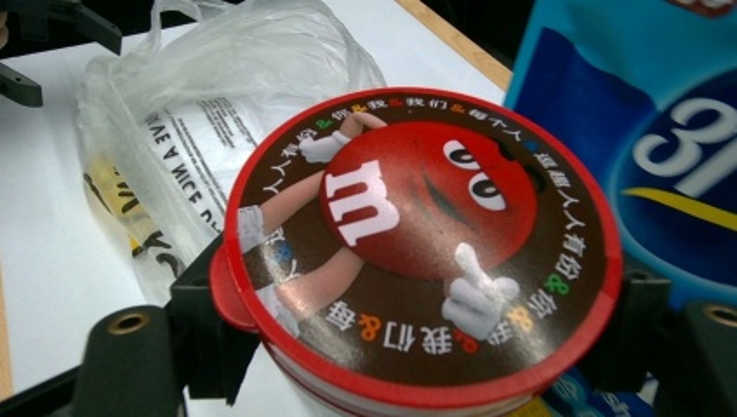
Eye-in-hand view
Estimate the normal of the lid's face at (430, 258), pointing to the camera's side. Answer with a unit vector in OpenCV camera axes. [0.02, -0.56, -0.83]
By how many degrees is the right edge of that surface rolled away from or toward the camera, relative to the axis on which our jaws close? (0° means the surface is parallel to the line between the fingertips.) 1° away.
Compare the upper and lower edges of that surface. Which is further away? Upper.
